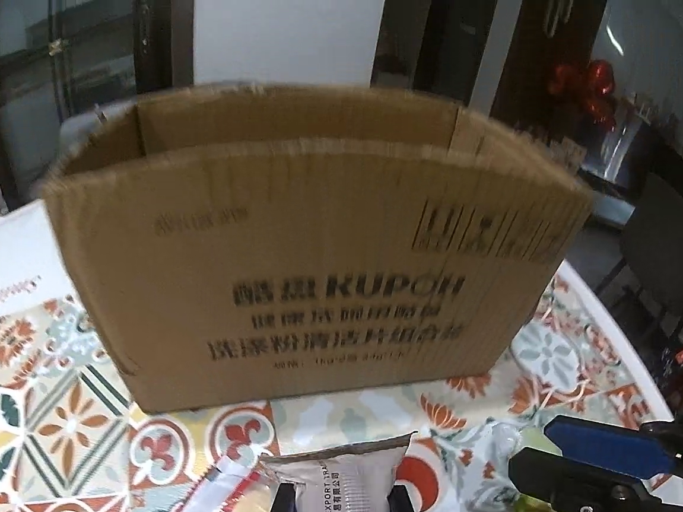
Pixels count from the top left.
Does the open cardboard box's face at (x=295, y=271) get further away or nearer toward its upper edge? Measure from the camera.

Nearer

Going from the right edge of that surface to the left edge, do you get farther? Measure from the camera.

No

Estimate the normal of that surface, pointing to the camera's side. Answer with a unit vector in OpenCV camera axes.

[0.20, 0.61, -0.77]

